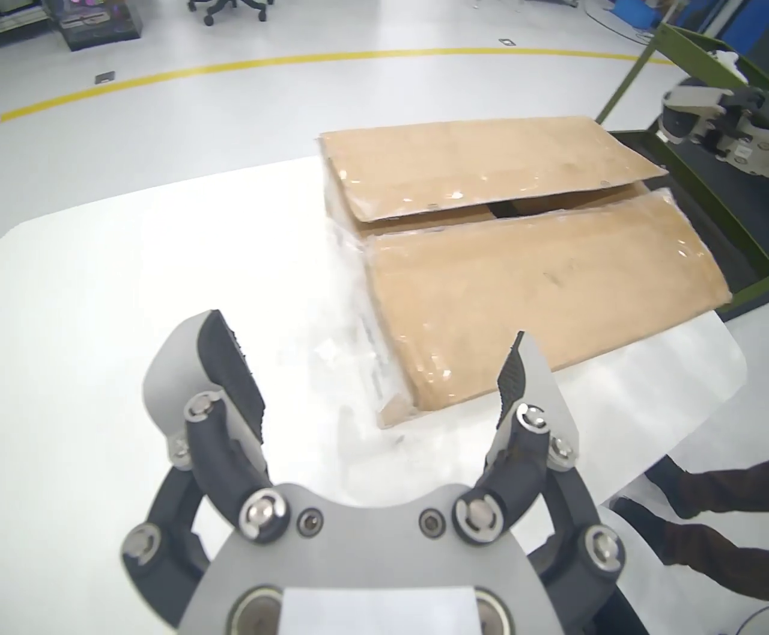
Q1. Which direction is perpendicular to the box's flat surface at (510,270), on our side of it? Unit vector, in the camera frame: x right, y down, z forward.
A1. [0.13, -0.41, -0.90]

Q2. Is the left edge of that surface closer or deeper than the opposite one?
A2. closer

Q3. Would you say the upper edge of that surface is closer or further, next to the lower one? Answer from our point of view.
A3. further

